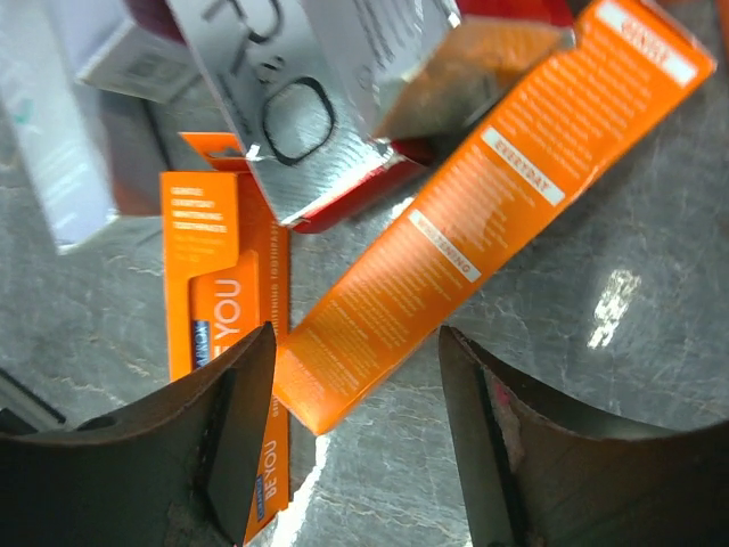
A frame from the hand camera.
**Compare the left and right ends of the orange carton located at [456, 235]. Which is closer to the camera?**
Right

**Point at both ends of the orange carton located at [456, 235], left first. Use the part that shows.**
[283, 403] and [674, 22]

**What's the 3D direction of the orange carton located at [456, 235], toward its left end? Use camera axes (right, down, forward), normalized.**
(-0.64, 0.67, 0.39)

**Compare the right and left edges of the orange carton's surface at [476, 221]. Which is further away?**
Left

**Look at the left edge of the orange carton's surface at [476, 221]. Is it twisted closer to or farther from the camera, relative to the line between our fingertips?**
Farther

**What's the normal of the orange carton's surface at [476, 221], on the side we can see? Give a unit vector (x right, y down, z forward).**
(-0.38, 0.17, -0.91)

